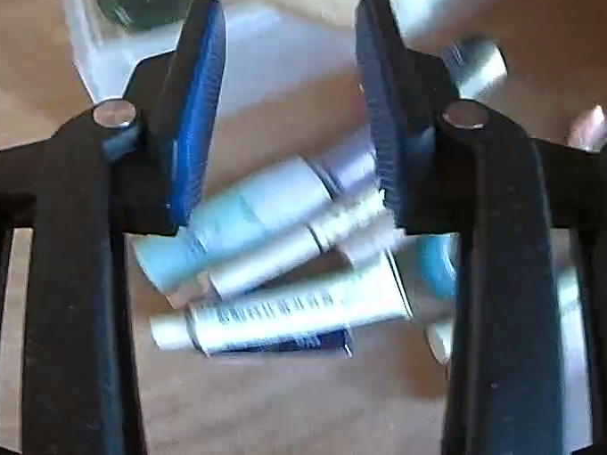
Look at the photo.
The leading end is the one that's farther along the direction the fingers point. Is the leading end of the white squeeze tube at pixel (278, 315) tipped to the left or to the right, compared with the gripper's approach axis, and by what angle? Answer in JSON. {"direction": "right", "degrees": 74}
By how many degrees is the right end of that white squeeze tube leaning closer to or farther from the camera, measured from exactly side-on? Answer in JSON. {"direction": "farther", "degrees": 10}
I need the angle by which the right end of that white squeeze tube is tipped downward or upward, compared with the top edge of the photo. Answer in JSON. {"direction": "up", "degrees": 11}
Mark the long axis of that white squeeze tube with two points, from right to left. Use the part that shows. (402, 284) and (151, 332)
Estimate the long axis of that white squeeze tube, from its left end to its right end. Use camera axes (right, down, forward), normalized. [0.95, -0.20, 0.24]
